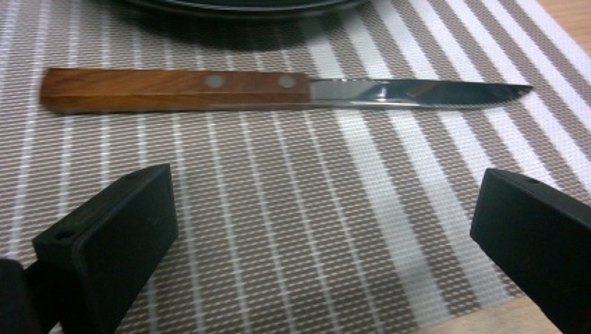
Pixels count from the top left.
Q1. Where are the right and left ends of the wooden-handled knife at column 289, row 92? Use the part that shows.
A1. column 529, row 97 and column 38, row 88

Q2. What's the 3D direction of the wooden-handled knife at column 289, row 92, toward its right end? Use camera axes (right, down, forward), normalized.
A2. [0.99, -0.02, 0.17]

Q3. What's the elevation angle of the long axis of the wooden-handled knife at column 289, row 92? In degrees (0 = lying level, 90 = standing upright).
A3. 3°

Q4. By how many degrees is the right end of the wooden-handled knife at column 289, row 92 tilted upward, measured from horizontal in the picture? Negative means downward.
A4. -1

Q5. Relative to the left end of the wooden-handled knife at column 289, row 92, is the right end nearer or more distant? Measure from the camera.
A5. more distant

